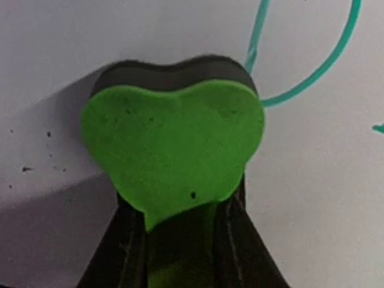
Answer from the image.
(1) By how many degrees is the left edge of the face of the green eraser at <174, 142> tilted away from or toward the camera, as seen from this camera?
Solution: 0 degrees.
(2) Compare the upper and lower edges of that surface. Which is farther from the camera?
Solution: Lower.
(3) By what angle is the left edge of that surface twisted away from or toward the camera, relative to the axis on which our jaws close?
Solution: 0 degrees.
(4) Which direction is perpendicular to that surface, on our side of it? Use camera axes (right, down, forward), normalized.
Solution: x=0.04, y=0.40, z=-0.92
